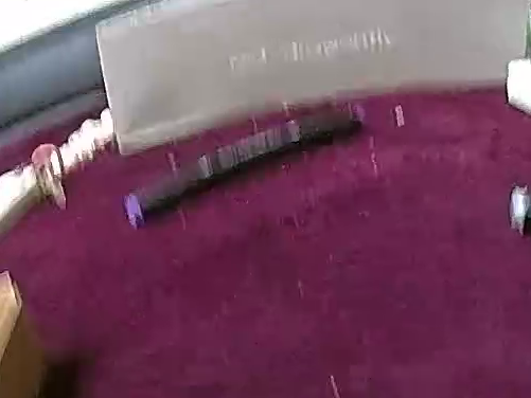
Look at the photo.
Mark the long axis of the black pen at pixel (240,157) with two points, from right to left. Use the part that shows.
(359,112) and (126,214)
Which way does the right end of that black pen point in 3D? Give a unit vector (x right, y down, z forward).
(0.84, -0.36, 0.40)
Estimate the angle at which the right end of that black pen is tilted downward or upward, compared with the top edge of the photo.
24 degrees up
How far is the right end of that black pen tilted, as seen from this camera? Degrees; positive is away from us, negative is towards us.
24
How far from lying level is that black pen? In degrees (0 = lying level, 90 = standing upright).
0 degrees
